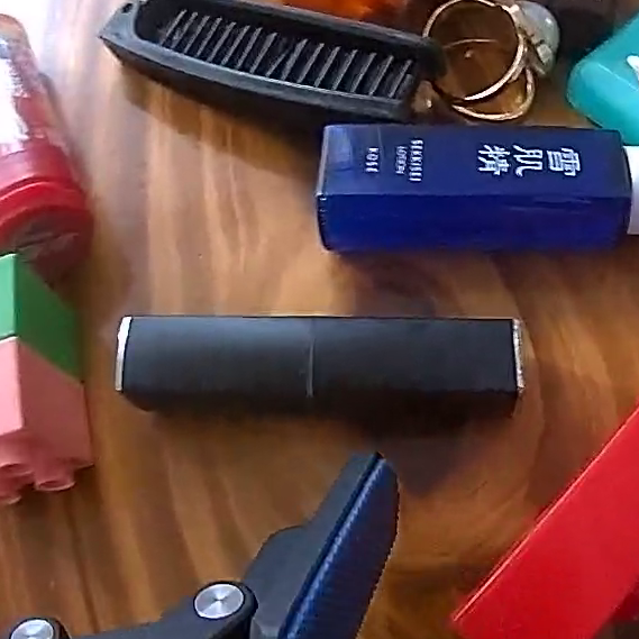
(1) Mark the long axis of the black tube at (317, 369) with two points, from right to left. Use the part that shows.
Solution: (523, 372) and (114, 359)
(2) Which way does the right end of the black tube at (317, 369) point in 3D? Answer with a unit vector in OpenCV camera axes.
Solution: (0.98, 0.02, -0.19)
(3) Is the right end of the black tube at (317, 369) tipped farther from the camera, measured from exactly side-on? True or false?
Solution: False
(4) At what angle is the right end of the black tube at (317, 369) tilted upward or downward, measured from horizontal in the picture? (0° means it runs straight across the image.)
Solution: Down by 2°
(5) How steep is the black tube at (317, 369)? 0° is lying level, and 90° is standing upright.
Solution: 0°
